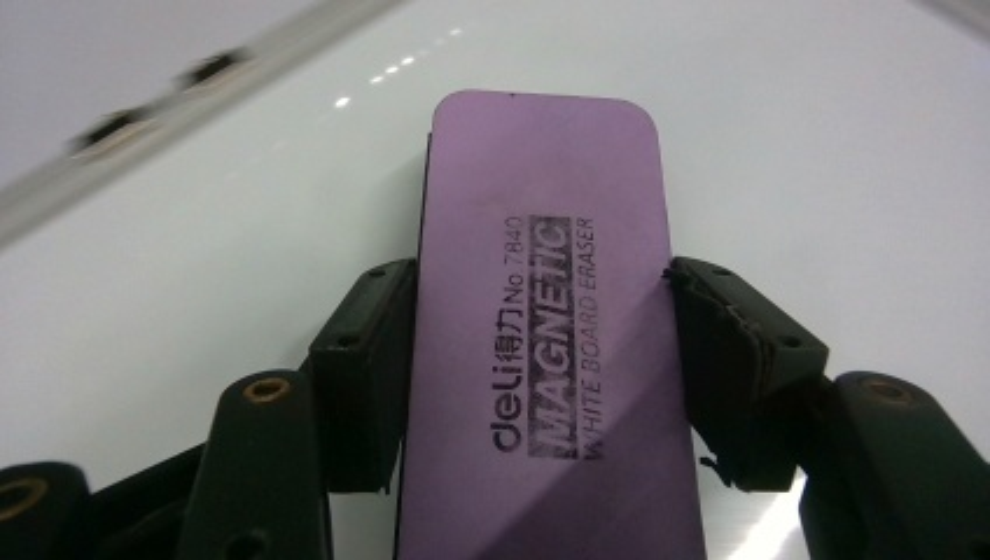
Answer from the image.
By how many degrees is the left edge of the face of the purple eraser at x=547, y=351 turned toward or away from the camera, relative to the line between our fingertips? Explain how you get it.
Normal (right, down, forward): x=0.06, y=-0.39, z=-0.92
Line between the fingertips: x=1.00, y=0.00, z=0.00
Result: toward the camera by 3°
